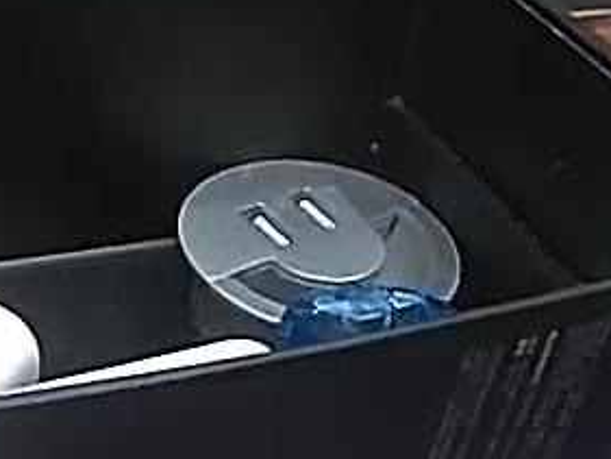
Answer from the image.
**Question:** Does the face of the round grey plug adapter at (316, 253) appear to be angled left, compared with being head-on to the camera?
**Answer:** No.

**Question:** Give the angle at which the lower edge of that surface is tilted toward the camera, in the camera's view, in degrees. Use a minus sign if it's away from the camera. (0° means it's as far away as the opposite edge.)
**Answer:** 53

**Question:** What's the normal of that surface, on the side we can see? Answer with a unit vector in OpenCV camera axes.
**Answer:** (0.18, -0.80, -0.58)

